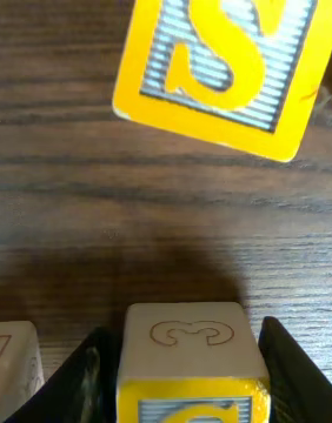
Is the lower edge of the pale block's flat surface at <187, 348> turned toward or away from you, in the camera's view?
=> toward
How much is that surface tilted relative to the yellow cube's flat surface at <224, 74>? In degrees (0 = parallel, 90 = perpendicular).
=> 86 degrees
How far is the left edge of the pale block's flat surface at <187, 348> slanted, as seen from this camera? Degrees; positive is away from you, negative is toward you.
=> -2
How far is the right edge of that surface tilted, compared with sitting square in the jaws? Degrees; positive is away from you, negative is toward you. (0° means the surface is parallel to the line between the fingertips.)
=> 0
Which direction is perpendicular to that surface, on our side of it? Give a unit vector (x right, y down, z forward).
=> [0.00, -0.96, -0.29]
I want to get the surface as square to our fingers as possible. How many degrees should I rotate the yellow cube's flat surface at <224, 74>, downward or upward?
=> turn it 12 degrees down
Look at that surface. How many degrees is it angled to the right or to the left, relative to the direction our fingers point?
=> 5 degrees right
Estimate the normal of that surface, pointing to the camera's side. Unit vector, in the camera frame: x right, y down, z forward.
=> [0.05, 0.23, -0.97]
